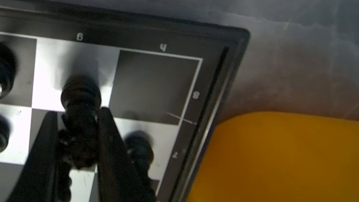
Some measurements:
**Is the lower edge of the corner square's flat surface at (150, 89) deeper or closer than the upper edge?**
Deeper.

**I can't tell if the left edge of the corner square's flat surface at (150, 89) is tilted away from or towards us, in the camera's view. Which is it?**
Towards us.

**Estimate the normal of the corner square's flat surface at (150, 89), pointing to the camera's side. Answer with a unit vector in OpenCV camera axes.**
[0.31, 0.66, -0.68]

